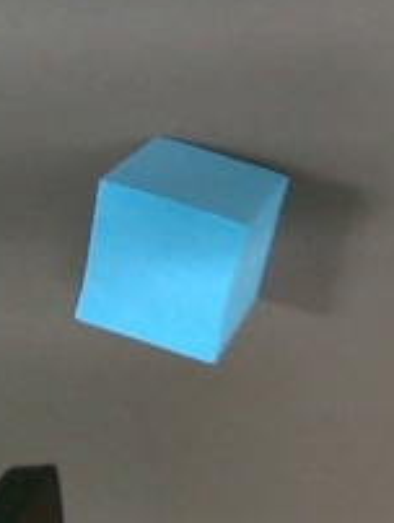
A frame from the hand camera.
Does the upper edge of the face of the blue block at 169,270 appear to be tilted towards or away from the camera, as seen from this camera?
towards

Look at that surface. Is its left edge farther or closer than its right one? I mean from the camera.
farther

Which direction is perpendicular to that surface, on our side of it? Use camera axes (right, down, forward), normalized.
x=-0.31, y=0.35, z=-0.89

